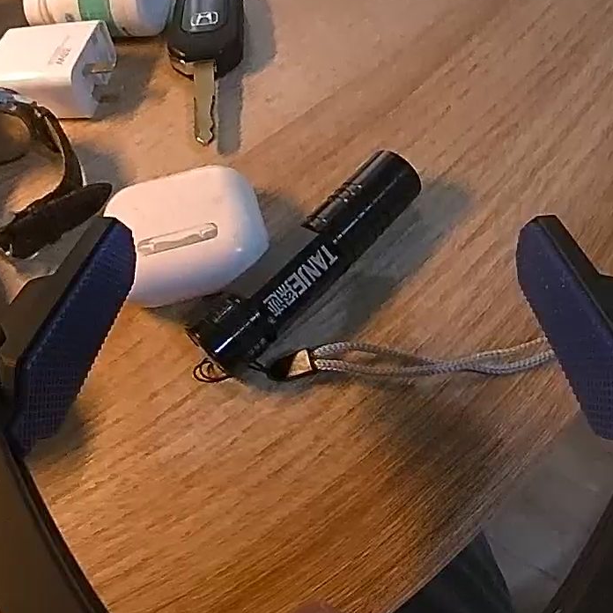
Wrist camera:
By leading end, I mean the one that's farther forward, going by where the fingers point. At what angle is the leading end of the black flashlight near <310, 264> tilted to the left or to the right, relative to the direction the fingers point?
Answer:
Right by 43 degrees.
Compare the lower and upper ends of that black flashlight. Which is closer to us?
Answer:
Lower.
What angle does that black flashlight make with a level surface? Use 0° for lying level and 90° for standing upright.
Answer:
1 degree.
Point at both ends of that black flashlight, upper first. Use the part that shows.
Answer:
<404, 158> and <213, 364>
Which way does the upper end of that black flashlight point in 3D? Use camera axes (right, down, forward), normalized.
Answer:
x=0.64, y=-0.73, z=0.26
